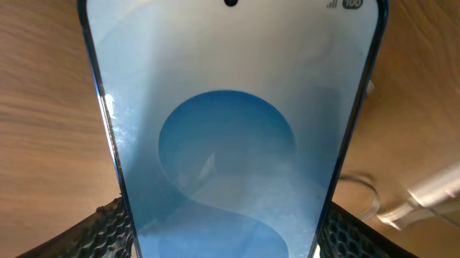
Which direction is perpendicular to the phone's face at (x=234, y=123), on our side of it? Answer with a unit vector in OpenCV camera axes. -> [-0.03, 0.43, -0.90]
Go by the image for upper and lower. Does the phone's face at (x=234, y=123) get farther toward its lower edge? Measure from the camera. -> yes
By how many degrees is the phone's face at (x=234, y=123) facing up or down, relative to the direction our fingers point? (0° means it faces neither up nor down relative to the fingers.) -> 1° up
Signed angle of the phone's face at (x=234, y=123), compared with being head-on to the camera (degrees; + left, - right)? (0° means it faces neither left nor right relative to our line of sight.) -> 1
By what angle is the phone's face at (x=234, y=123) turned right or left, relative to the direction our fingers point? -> 2° left
